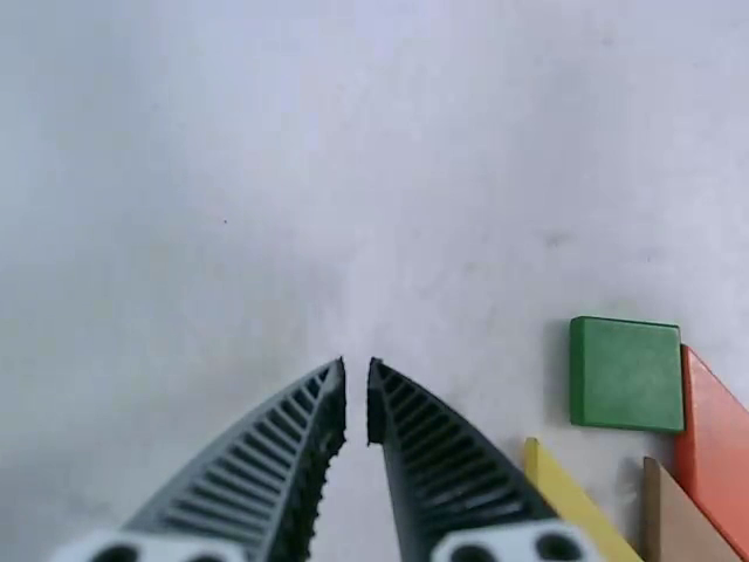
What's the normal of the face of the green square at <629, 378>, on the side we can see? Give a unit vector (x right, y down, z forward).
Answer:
x=0.10, y=-0.20, z=-0.97
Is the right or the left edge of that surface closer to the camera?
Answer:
Left.
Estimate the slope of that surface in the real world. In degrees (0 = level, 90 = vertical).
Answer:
1 deg.
